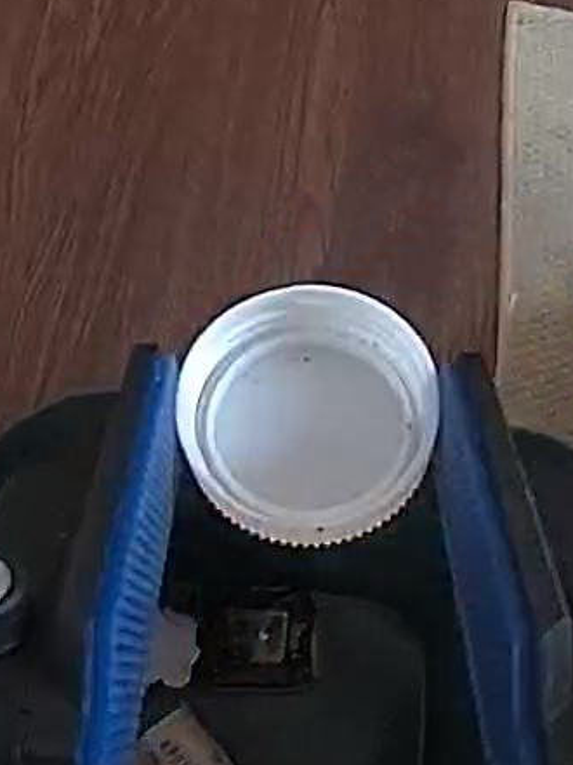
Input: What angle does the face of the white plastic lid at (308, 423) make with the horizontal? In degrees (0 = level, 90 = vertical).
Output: 13 deg
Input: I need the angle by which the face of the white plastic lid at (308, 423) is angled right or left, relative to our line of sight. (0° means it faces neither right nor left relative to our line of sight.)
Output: 8 deg left
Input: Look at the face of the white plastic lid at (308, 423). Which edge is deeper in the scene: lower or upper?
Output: Upper
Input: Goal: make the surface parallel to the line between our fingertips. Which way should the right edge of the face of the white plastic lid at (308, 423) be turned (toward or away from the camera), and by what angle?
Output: Turn it 9 deg away from the camera
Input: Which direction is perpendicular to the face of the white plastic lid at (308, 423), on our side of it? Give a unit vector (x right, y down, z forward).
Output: (-0.15, -0.27, -0.95)
